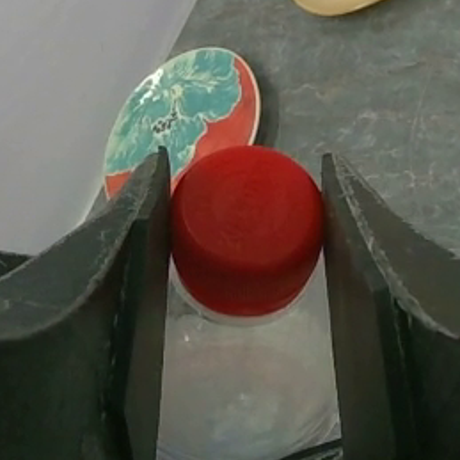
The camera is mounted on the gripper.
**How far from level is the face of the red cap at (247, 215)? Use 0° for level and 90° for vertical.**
37 degrees

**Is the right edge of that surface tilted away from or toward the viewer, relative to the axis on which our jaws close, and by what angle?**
away by 3 degrees

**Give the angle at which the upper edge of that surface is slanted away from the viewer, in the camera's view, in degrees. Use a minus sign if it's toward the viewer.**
27

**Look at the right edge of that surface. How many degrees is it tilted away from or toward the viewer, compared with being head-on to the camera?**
away by 3 degrees

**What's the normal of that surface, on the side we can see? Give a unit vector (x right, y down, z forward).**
(0.02, -0.44, -0.90)

